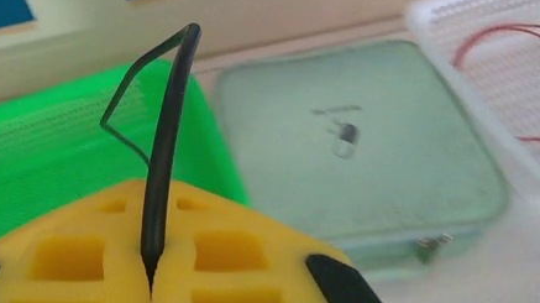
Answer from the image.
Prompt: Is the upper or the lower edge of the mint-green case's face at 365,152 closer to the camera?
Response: lower

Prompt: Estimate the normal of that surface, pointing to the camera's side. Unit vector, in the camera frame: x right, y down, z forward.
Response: x=0.02, y=-0.46, z=-0.89

